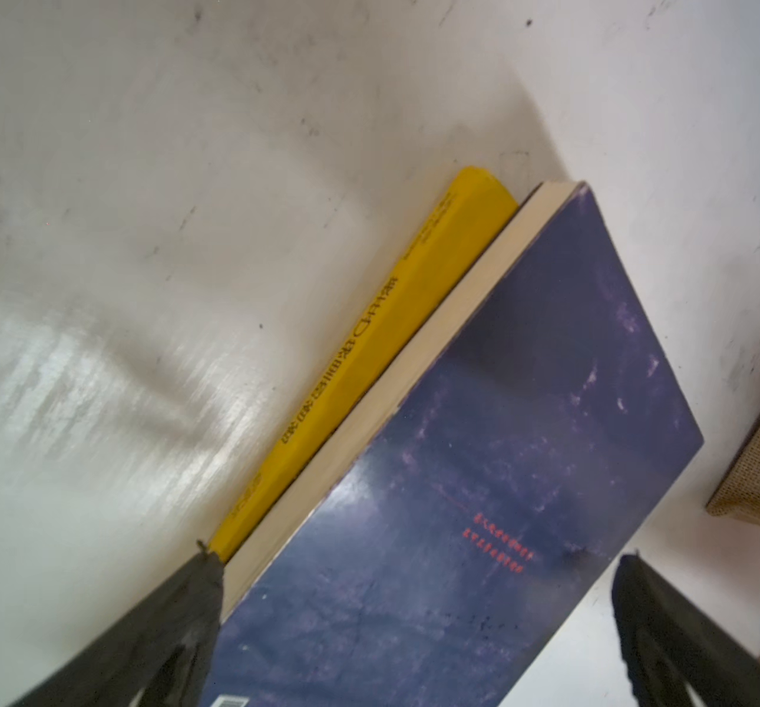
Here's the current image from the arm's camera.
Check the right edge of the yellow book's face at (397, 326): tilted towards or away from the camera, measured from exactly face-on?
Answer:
away
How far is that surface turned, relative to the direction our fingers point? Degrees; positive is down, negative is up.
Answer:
-15
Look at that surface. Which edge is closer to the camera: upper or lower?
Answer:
upper
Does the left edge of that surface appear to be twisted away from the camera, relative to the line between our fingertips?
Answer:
no
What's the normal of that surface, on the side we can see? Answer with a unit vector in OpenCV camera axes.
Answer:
[0.12, 0.21, -0.97]
